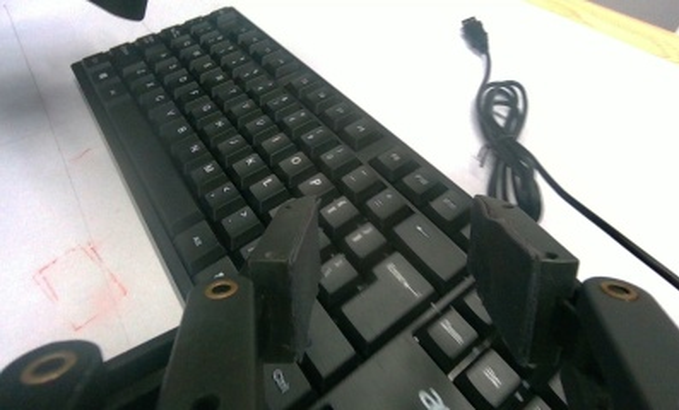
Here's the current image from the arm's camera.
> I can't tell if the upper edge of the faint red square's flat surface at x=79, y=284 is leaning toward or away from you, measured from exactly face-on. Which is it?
Away from me.
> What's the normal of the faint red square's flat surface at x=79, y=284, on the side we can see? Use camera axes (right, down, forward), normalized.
x=-0.06, y=-0.62, z=-0.78
